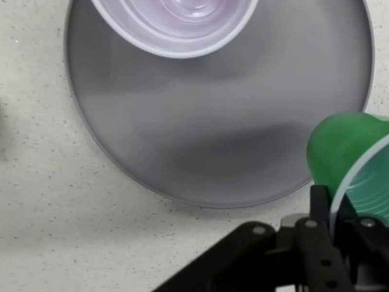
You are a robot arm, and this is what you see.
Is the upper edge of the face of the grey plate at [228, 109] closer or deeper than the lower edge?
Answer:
closer
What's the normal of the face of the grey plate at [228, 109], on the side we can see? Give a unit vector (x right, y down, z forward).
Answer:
[-0.07, 0.35, -0.93]
